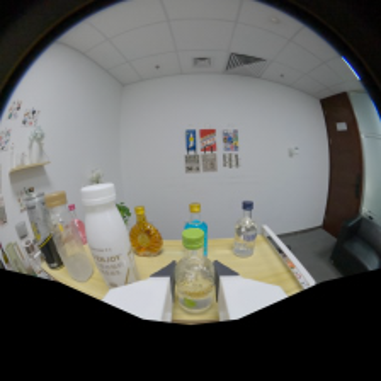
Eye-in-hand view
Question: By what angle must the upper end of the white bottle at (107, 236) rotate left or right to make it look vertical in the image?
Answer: Turn it right by 14 degrees

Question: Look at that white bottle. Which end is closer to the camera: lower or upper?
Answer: Upper

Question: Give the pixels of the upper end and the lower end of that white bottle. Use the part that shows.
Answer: (98, 184) and (123, 285)

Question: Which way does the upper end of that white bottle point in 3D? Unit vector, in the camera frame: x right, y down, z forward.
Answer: [-0.10, -0.99, -0.08]

